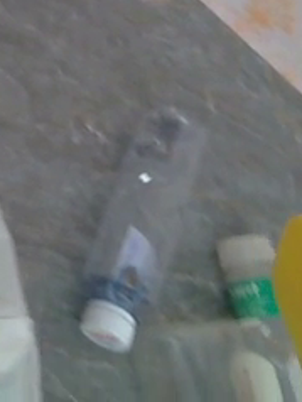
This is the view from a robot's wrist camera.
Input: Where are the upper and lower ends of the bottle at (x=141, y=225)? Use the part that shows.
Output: (x=179, y=111) and (x=100, y=345)
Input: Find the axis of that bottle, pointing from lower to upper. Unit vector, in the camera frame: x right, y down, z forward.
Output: (0.31, -0.83, 0.46)
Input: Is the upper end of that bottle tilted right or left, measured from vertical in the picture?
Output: right
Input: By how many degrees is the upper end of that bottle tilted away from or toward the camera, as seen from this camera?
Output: away from the camera by 26 deg
